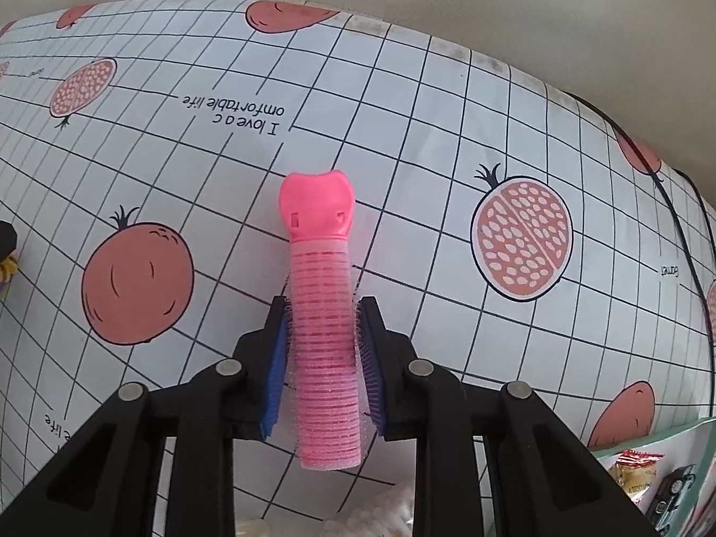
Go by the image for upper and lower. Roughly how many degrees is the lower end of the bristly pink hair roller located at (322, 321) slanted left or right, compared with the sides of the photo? 3 degrees right
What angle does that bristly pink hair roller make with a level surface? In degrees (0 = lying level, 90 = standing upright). 5 degrees
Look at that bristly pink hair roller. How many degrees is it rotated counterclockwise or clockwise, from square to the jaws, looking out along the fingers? 4 degrees counterclockwise
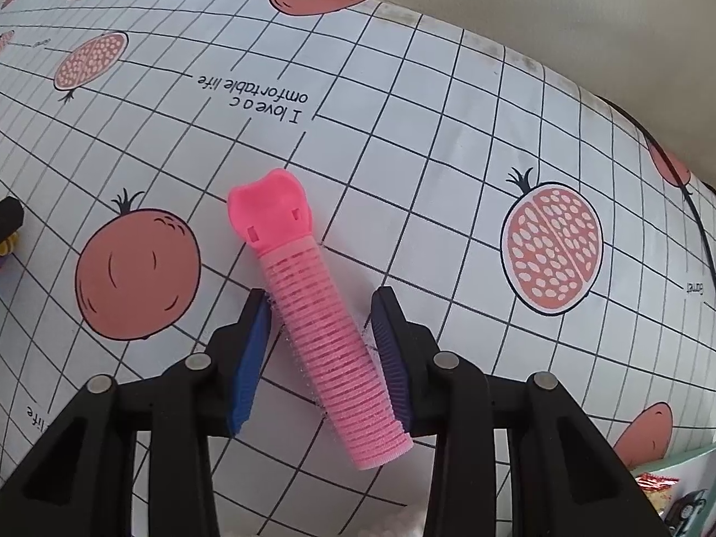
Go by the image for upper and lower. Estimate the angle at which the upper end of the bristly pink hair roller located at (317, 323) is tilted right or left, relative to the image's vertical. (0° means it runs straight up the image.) 24 degrees left
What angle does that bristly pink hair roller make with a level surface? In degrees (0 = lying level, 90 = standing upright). 8 degrees
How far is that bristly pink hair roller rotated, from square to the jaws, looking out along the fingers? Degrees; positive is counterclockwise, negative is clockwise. 27
